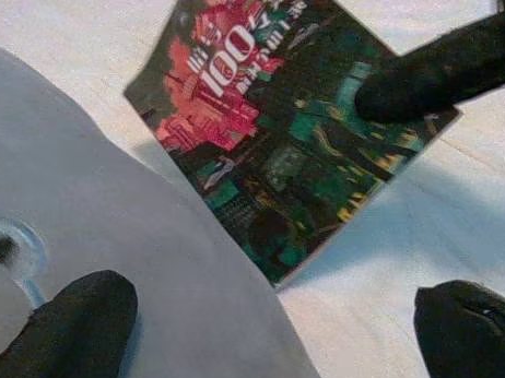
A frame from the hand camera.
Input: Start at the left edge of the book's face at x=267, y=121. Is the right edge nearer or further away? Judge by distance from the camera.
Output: nearer
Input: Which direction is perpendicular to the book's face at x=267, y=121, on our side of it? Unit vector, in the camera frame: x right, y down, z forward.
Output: [-0.57, -0.01, -0.82]
